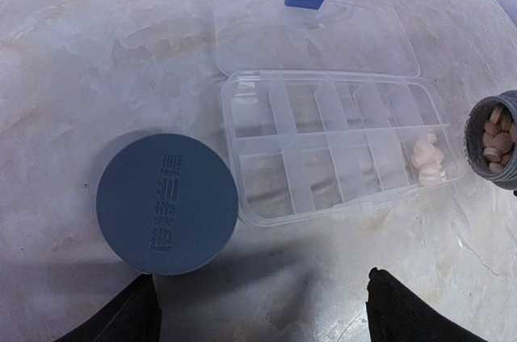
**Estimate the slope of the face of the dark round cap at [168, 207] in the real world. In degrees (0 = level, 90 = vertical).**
2°.

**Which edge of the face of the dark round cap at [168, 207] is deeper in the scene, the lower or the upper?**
Upper.

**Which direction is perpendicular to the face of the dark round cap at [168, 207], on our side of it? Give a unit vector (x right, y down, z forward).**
(0.22, -0.29, -0.93)

